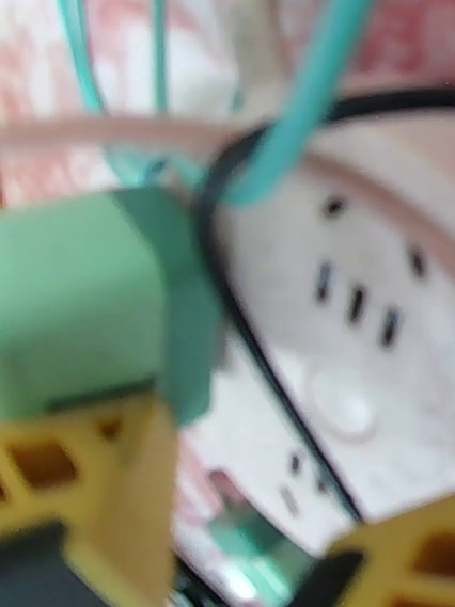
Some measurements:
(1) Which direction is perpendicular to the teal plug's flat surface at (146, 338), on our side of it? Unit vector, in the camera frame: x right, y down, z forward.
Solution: (0.56, 0.49, -0.66)
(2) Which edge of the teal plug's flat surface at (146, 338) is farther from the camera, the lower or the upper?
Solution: lower
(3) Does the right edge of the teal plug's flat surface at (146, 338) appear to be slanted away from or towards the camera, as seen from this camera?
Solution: away
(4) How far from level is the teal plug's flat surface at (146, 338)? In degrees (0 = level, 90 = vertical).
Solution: 89 deg
